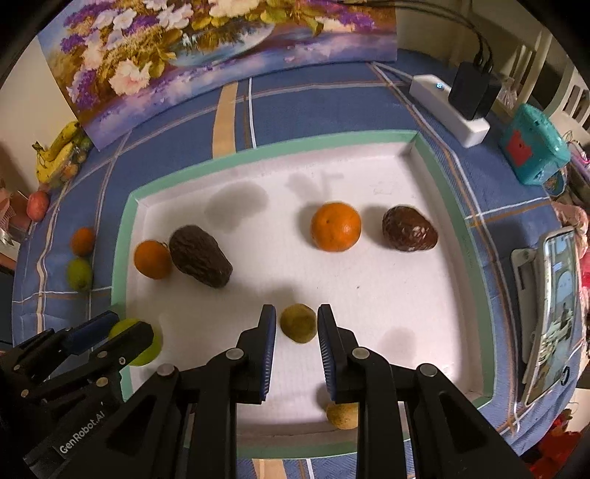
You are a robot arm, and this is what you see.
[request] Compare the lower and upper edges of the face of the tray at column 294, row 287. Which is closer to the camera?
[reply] the lower edge
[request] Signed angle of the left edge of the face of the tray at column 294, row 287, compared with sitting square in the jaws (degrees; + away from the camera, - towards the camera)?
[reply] 8
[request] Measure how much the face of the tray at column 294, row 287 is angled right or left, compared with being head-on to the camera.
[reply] left by 7 deg
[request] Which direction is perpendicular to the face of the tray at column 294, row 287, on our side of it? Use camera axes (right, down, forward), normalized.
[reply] (-0.13, -0.37, -0.92)
